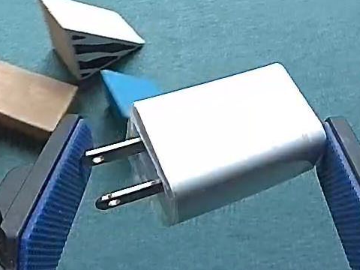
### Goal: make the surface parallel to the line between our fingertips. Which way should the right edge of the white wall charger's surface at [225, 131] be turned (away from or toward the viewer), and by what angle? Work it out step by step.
Normal (right, down, forward): (0.05, -0.46, -0.89)
Line between the fingertips: (1.00, 0.01, -0.03)
Result: turn it 4 degrees toward the viewer

